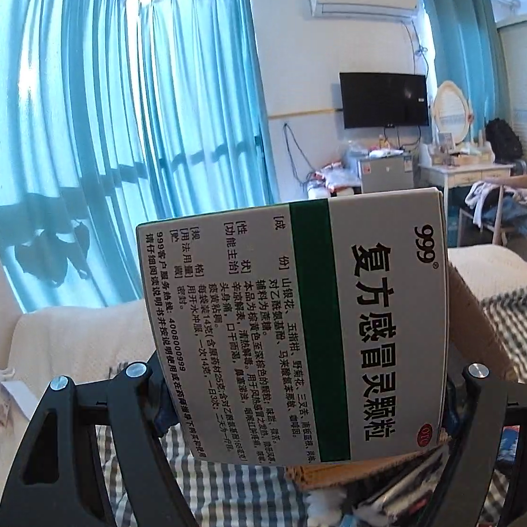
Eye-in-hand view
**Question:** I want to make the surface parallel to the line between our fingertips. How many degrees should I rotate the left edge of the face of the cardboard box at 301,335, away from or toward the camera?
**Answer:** turn it toward the camera by 3°

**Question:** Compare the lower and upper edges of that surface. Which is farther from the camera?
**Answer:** the lower edge

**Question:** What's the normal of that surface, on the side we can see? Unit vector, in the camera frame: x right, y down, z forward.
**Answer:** (-0.18, 0.12, -0.98)

